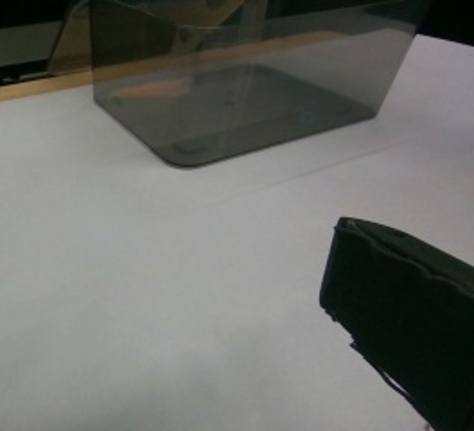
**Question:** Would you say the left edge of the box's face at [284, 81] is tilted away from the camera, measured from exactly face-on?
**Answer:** nope

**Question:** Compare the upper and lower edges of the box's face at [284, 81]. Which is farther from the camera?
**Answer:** the lower edge

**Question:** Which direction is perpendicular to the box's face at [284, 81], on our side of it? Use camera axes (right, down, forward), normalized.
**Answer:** [0.62, 0.57, -0.54]

